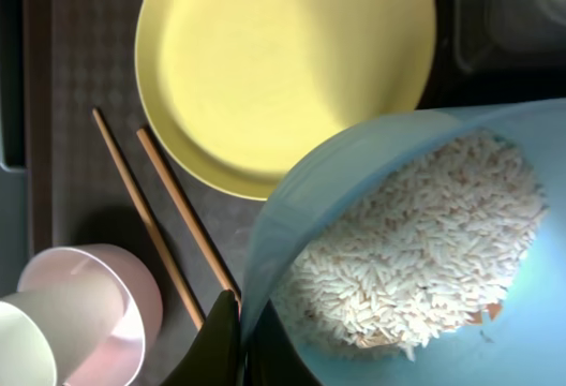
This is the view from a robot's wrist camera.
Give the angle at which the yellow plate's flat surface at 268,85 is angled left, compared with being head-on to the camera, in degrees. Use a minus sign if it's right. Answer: 14
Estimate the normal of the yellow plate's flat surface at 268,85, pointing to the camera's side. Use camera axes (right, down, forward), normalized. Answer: [-0.19, 0.16, -0.97]
